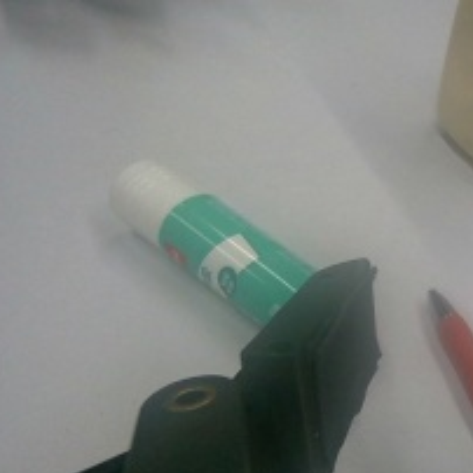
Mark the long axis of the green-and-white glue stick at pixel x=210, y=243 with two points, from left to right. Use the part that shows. x=120, y=176 and x=288, y=301
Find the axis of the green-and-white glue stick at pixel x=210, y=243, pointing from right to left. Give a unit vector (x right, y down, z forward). x=-0.63, y=-0.50, z=0.60
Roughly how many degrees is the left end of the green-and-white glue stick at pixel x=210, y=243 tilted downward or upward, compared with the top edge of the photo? up by 37°
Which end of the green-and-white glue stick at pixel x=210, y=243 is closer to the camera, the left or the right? right
